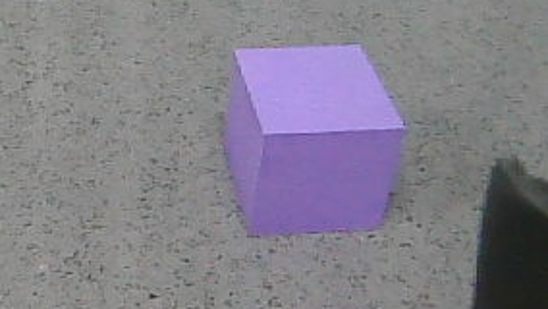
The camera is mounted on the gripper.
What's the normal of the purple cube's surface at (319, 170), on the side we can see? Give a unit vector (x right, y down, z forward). (0.22, 0.67, -0.71)
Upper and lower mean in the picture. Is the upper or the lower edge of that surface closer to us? upper
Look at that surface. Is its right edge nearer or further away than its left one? further away
